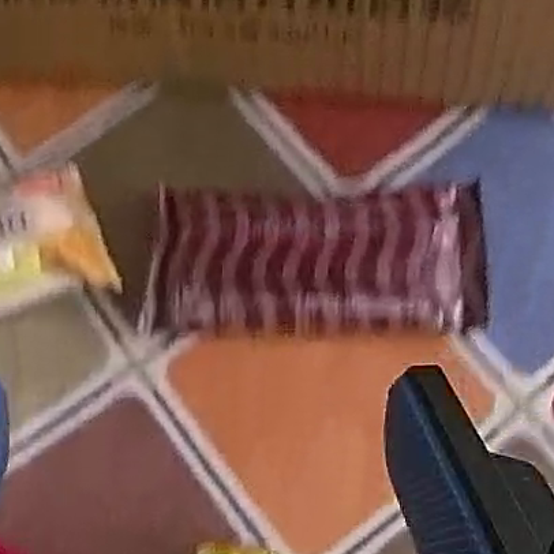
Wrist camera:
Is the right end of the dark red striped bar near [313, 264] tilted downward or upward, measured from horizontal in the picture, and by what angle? 0°
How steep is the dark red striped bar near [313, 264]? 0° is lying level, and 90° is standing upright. 1°
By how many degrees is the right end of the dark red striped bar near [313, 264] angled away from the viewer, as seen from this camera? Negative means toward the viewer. -2
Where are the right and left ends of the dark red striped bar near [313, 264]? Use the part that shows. [486, 262] and [138, 263]
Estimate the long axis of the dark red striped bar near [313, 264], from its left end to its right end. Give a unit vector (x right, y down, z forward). x=1.00, y=0.00, z=-0.07
